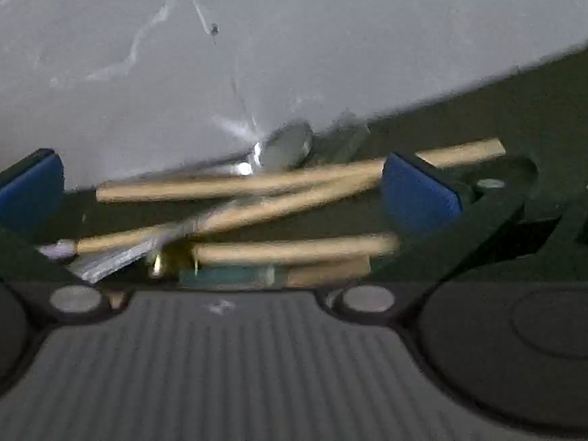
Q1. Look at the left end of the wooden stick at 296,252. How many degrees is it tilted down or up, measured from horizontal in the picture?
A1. down by 4 degrees

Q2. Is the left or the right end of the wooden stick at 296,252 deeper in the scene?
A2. the left end

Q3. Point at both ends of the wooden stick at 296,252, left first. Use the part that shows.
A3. 193,255 and 398,242

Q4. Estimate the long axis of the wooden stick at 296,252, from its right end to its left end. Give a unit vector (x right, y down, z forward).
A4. [-0.97, 0.07, 0.23]

